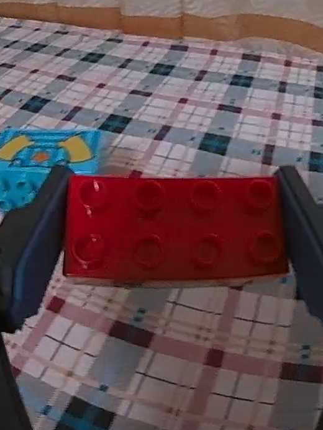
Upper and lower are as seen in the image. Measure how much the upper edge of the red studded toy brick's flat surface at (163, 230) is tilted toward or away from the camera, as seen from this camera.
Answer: away by 12°
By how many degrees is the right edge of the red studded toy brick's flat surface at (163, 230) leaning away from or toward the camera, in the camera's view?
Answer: toward by 2°
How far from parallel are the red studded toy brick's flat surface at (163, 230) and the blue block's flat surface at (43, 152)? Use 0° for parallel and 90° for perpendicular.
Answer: 27°
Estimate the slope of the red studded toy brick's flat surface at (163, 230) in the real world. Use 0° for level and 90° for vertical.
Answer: 26°
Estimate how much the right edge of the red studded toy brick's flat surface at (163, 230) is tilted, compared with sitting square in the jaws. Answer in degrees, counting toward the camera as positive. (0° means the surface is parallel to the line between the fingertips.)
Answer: 1
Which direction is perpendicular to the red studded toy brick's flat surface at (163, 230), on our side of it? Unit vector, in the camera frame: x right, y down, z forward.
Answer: [-0.03, -0.26, -0.97]
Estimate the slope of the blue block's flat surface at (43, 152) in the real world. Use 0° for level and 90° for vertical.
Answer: 0°
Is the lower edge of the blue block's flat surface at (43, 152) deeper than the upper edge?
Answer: no
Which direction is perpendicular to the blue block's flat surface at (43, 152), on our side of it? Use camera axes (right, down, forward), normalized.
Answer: [-0.01, -0.66, -0.75]
